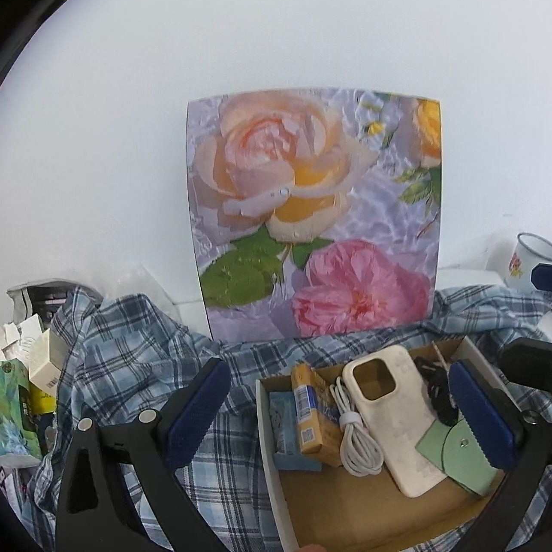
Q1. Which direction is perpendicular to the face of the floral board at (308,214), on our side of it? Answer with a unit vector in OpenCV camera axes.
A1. [-0.04, 0.31, -0.95]

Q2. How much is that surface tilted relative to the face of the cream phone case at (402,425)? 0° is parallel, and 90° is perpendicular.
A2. 56 degrees.

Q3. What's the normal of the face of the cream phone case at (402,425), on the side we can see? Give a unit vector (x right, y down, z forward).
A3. [0.01, -0.62, -0.79]

